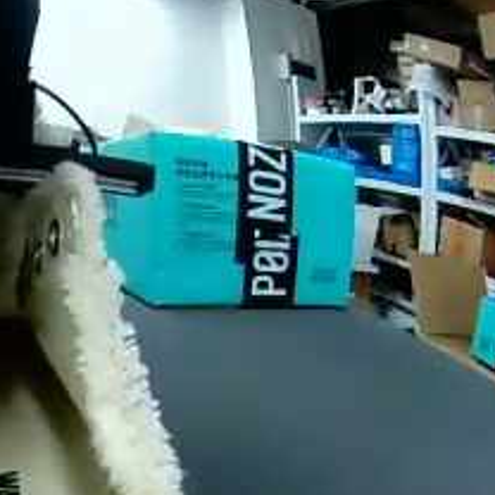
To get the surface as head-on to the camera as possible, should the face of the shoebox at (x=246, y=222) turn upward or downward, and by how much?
turn it upward by 7°
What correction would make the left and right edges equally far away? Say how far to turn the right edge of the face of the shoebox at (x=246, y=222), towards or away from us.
turn it towards us by 32°
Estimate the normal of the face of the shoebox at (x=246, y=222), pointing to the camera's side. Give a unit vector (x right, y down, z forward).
(0.53, 0.15, -0.84)
